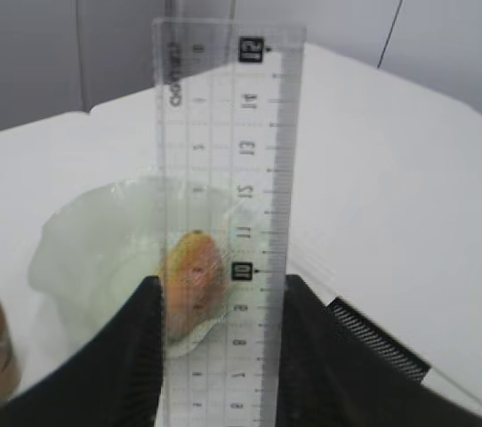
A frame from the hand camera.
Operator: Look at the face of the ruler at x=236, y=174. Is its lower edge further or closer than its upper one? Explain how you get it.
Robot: Normal (right, down, forward): [0.02, 0.36, -0.93]
Result: further
